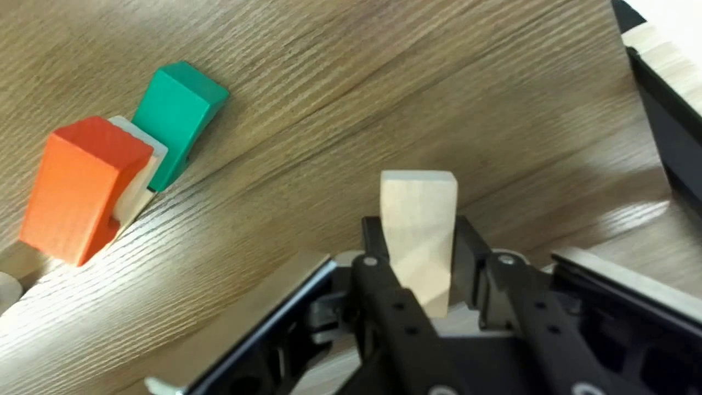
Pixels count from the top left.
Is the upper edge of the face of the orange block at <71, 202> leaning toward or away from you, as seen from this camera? toward me
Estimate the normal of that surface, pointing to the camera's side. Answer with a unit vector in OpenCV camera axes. (-0.06, 0.41, -0.91)
